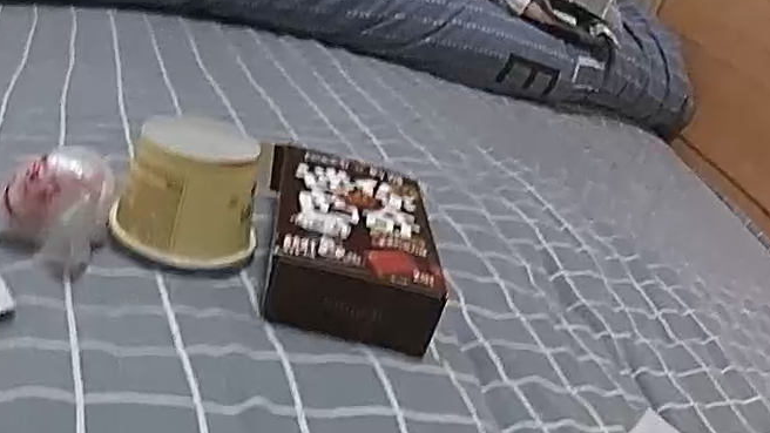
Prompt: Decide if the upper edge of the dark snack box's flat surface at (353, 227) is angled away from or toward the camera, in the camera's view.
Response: away from the camera

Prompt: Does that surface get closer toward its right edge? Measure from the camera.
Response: no

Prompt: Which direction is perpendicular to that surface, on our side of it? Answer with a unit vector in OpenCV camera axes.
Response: (0.30, -0.86, -0.42)

